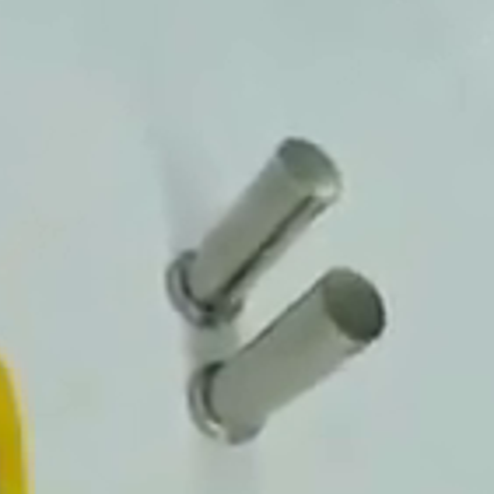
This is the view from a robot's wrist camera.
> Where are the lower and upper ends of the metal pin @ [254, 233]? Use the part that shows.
[180, 310] and [326, 154]
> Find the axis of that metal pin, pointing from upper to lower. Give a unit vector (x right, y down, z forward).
x=-0.51, y=0.52, z=0.68
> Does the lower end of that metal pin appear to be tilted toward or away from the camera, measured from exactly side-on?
away from the camera
